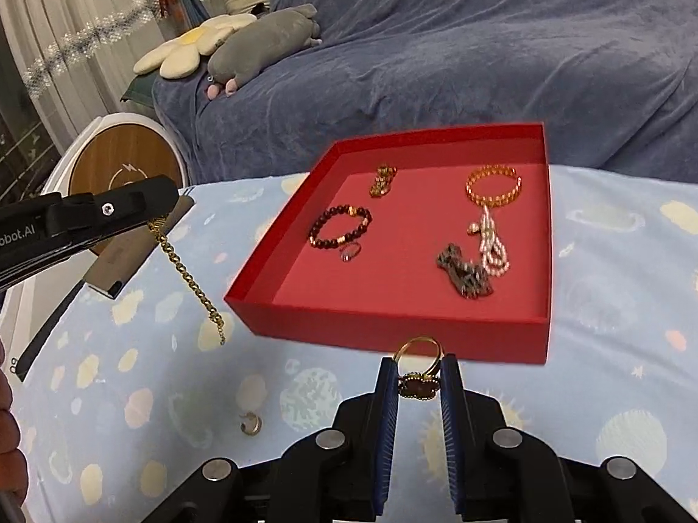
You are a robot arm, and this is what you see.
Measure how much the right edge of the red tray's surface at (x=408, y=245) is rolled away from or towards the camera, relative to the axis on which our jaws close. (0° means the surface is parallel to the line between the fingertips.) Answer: 14 degrees towards
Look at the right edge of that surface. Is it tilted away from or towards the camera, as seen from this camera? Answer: Towards
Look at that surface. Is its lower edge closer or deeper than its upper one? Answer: Closer
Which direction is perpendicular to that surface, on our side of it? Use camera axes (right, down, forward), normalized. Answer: [-0.36, -0.68, -0.65]
